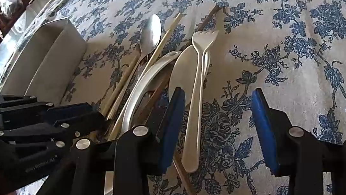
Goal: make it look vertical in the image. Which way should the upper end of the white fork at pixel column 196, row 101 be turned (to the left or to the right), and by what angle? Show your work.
Ends: upper column 204, row 29; lower column 189, row 173
Result: turn it left by 6°
